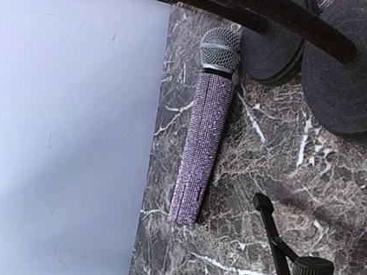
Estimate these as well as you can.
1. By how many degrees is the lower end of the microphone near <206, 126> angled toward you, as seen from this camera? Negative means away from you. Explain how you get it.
Ends: lower <181, 223>; upper <226, 28>
Axis, upper to lower (right, down, forward): x=-0.23, y=0.96, z=0.13
Result: -5
